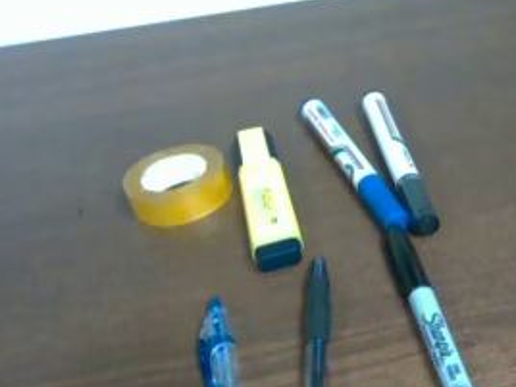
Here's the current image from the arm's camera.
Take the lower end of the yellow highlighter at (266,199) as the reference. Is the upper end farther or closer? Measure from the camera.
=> Farther
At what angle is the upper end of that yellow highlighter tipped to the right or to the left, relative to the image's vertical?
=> Left by 12 degrees
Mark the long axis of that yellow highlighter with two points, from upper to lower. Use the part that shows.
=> (251,128) and (281,268)
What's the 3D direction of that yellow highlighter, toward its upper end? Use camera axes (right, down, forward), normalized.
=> x=-0.11, y=-0.62, z=0.78
